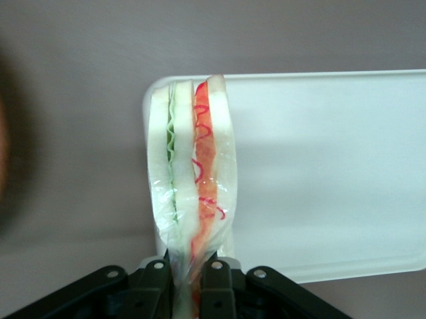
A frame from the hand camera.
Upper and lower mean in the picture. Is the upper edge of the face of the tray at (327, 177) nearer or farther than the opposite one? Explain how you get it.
Normal (right, down, forward): [0.09, 0.21, -0.97]
Result: Nearer.
